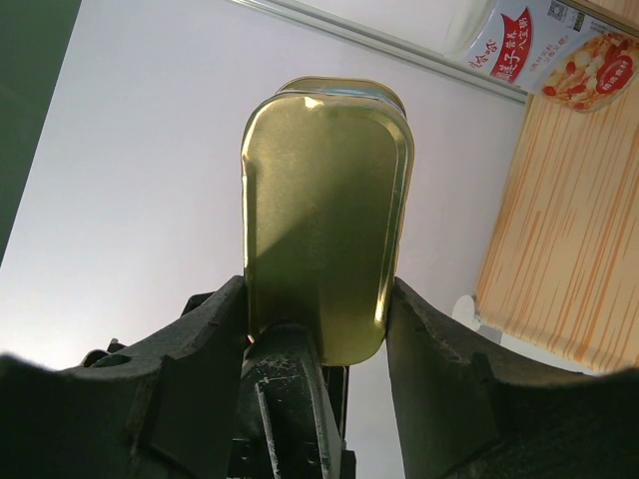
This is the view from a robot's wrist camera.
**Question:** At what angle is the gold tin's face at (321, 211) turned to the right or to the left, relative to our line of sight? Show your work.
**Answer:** Normal (right, down, forward): [-0.06, 0.35, -0.93]
Result: 4° to the left

